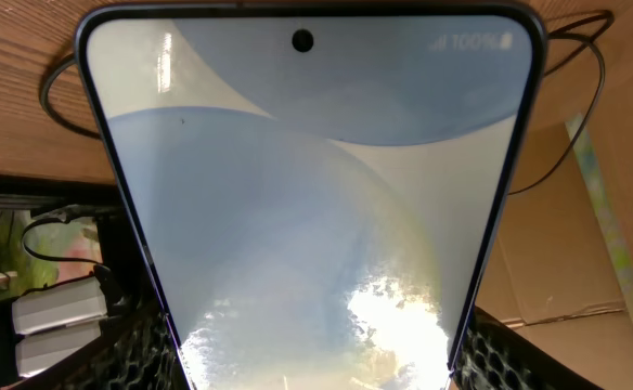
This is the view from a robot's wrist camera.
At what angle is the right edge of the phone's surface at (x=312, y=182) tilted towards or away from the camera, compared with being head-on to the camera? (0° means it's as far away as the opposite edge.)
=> Towards by 3 deg.
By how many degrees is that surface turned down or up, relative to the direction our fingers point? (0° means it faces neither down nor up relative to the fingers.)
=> Down by 2 deg.
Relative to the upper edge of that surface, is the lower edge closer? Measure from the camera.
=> No.
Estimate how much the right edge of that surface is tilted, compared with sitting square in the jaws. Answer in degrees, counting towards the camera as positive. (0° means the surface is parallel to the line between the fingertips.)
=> 1
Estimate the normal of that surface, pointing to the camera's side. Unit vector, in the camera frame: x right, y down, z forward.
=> [-0.04, 0.46, -0.89]
